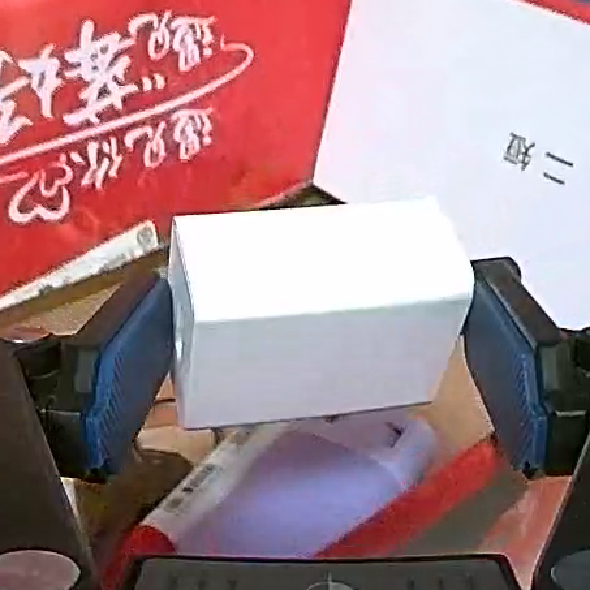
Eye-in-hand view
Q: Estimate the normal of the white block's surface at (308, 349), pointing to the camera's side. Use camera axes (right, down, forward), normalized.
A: [0.16, 0.68, -0.72]
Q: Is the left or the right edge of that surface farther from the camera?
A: Right
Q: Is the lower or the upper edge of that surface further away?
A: Lower
